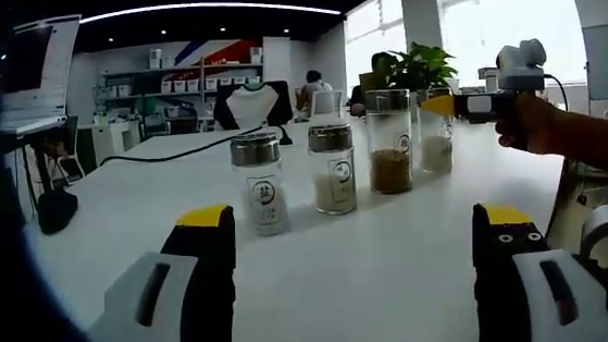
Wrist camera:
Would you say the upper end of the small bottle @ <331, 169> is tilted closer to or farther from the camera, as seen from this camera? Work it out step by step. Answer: Ends: upper <326, 124>; lower <338, 213>
Axis, lower to upper (right, down, forward): [-0.14, -0.96, -0.24]
Result: closer to the camera
